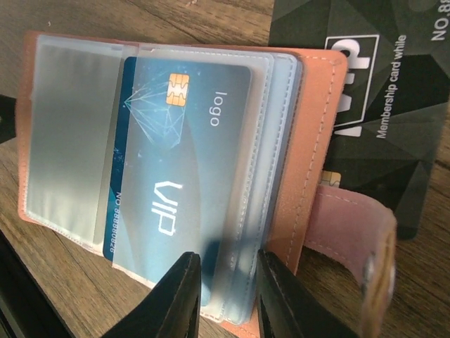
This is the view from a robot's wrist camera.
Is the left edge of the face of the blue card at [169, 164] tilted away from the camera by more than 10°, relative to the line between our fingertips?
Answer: Yes.
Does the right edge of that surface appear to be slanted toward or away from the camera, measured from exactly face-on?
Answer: Toward.
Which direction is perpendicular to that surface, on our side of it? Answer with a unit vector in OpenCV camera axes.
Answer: [-0.43, 0.07, -0.90]
